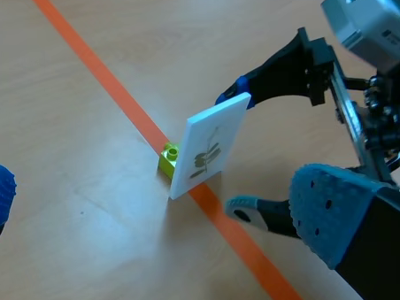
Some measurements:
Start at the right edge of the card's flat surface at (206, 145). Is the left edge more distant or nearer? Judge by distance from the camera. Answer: Nearer.
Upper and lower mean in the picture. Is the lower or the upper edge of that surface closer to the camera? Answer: The upper edge.
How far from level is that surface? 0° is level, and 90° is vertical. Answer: 84°.
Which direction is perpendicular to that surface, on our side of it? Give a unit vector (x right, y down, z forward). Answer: (0.64, 0.64, -0.42)
